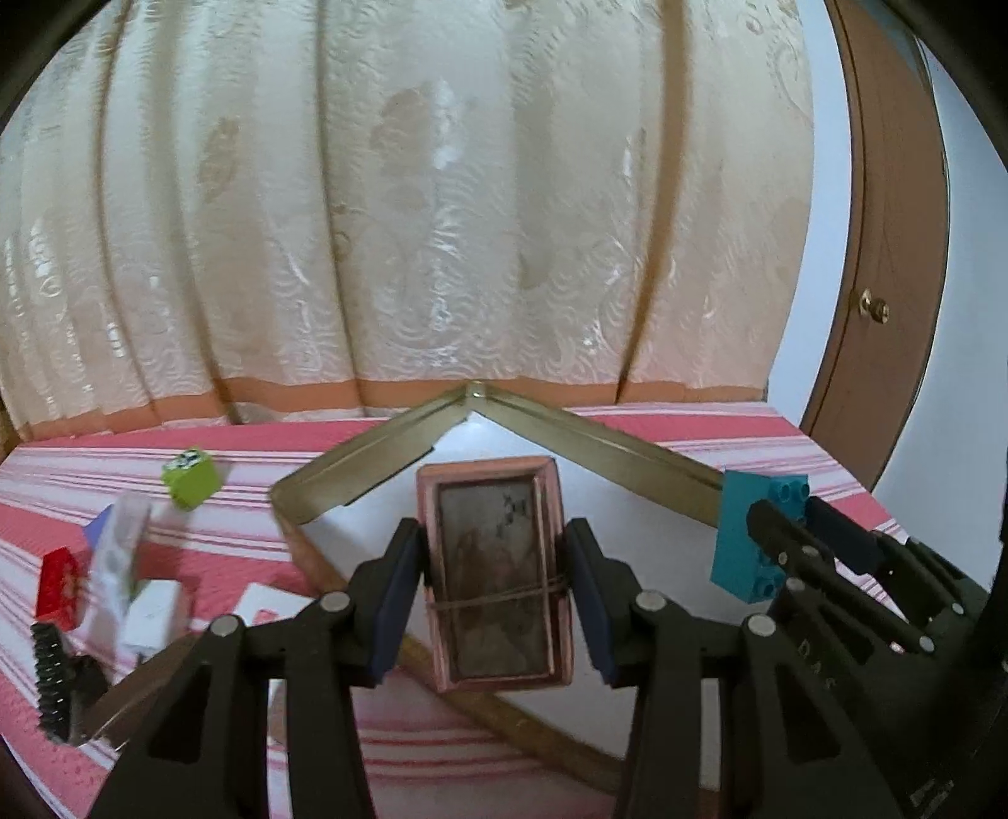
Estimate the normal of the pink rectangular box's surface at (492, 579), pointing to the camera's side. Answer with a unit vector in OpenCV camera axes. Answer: [0.00, -0.41, -0.91]
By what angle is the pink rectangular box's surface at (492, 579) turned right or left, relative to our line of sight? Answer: Left by 2°
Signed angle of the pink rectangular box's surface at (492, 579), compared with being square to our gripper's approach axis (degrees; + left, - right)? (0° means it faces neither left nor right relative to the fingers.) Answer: 3
